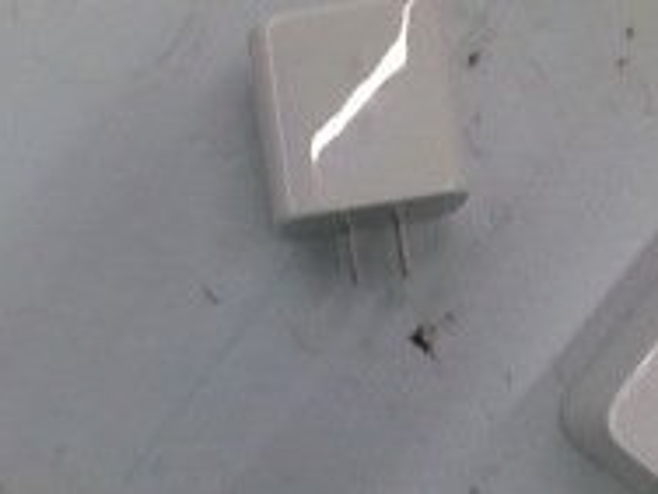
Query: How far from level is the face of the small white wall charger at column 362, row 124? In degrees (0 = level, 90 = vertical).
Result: 1 deg.
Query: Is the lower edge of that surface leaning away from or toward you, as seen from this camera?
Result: Toward.
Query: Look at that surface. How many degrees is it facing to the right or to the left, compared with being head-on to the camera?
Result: 4 deg right.
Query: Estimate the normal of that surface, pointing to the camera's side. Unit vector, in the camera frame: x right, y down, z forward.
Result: [0.03, -0.18, -0.98]
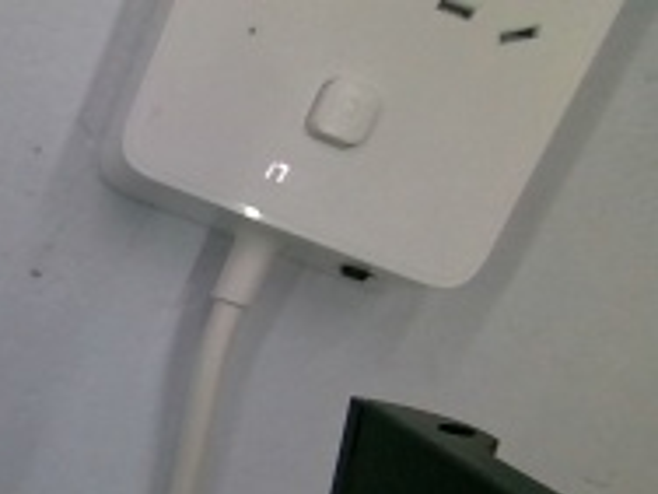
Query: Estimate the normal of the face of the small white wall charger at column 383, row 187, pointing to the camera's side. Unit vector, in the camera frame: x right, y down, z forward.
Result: [0.41, -0.03, -0.91]
